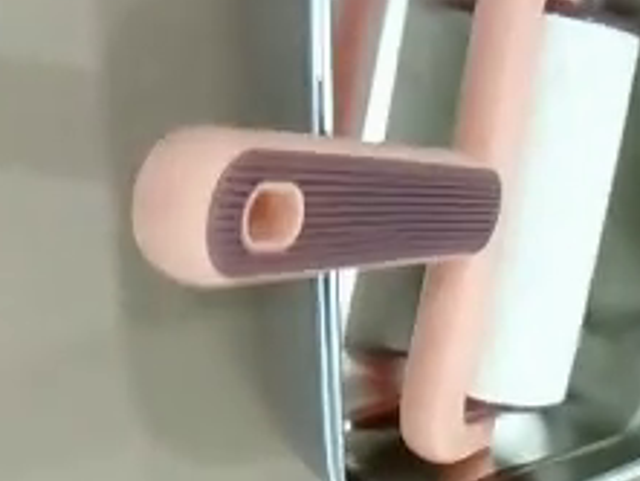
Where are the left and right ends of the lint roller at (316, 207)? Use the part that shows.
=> (134, 203) and (499, 214)
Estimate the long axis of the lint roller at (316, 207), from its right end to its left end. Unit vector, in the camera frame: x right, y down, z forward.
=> x=-0.56, y=0.01, z=-0.83
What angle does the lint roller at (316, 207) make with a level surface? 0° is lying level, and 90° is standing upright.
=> 27°
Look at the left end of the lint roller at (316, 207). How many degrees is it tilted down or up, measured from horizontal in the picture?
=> Up by 2°
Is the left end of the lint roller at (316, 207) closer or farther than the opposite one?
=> Closer
